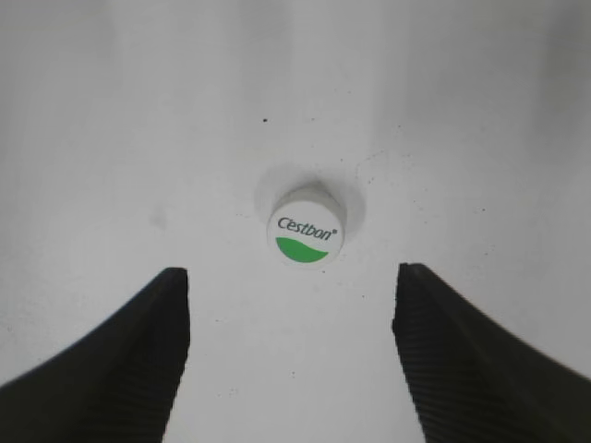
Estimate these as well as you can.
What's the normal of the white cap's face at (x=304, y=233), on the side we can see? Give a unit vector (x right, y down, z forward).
[-0.12, 0.34, -0.93]
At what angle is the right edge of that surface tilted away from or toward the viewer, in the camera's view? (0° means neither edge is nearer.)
toward by 6°
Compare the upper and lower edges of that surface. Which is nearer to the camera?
upper
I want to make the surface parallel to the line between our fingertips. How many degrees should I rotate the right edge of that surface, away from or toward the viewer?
turn it away from the viewer by 8°
